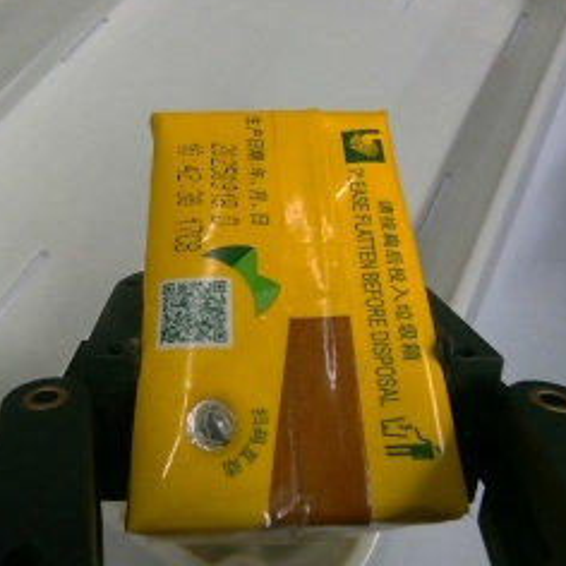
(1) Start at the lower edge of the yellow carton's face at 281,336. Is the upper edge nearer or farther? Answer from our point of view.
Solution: farther
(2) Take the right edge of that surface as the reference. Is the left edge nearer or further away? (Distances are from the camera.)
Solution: nearer
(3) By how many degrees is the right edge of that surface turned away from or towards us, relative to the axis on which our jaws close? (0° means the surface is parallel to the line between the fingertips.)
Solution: 2 deg away from us
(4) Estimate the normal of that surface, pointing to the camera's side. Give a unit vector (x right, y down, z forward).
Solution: x=0.14, y=-0.40, z=-0.90
